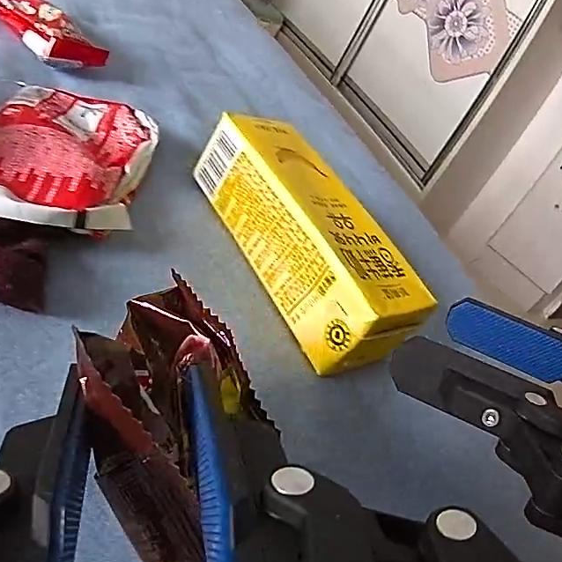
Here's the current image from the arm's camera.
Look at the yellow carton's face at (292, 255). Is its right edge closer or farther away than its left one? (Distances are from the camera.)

Closer

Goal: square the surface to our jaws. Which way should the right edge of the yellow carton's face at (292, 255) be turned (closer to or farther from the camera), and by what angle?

Turn it farther from the camera by 59°

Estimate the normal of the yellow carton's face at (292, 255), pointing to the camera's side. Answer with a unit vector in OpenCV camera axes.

(-0.68, 0.05, -0.73)

